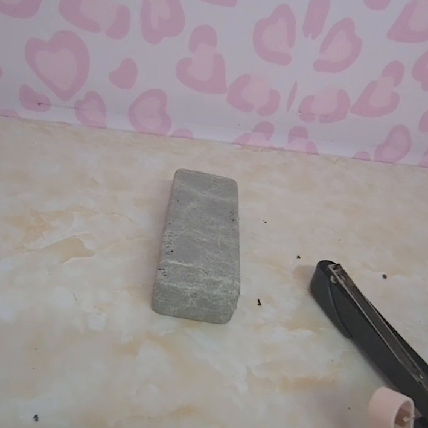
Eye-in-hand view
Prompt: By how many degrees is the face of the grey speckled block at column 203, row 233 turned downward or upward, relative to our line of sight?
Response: 52 deg up

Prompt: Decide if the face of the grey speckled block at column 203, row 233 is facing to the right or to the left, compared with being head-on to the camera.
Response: right

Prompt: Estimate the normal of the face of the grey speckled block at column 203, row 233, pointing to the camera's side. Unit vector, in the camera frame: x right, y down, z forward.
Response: x=0.20, y=-0.80, z=-0.56

